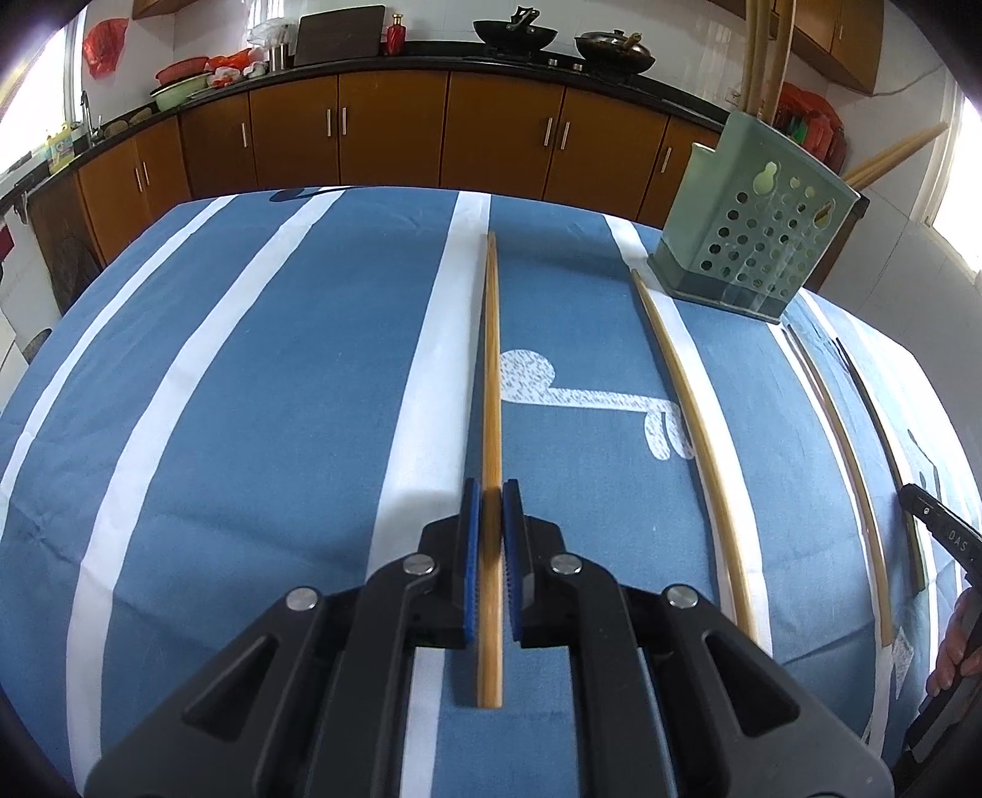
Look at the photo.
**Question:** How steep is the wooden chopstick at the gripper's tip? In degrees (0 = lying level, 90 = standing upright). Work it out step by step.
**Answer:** Ends: upper (x=491, y=233); lower (x=490, y=709)
Axis, lower to upper (right, down, forward): [0.00, -0.77, 0.63]
Up: [0.13, -0.62, -0.78]
Result: 1 degree

